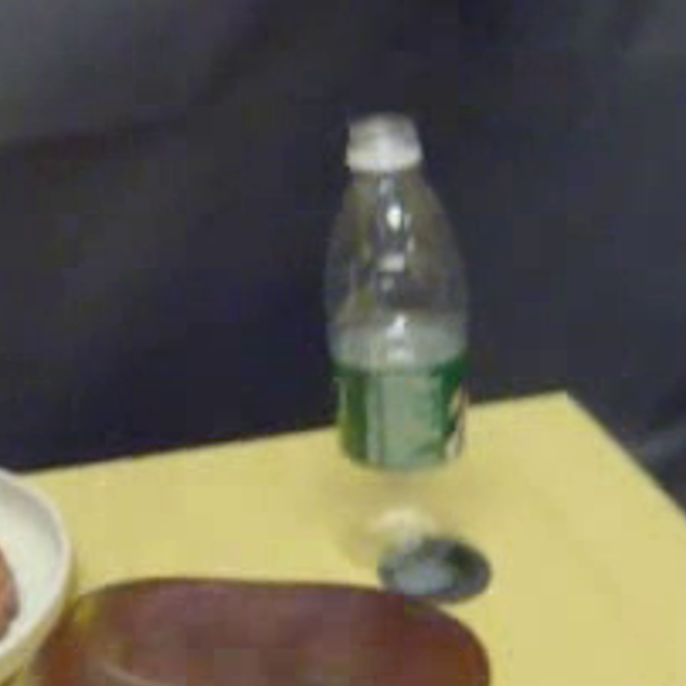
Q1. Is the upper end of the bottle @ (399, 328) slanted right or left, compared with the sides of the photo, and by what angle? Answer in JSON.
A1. {"direction": "left", "degrees": 2}

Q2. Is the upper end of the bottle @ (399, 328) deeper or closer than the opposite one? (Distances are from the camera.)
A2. Closer

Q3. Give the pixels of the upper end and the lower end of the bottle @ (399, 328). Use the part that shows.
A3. (386, 116) and (400, 541)

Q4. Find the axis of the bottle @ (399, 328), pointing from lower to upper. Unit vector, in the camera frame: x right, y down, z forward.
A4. (-0.03, -0.98, -0.20)

